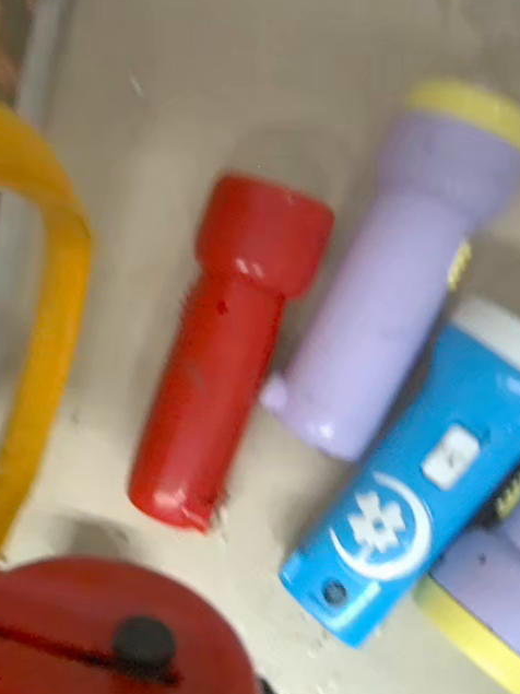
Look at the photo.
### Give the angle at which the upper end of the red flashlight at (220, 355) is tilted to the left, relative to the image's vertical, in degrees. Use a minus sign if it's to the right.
-20

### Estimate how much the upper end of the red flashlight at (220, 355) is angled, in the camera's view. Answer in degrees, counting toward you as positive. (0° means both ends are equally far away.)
6

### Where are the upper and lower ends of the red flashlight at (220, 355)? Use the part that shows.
(280, 186) and (161, 521)

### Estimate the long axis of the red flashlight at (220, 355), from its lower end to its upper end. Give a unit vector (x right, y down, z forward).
(0.35, -0.93, -0.07)

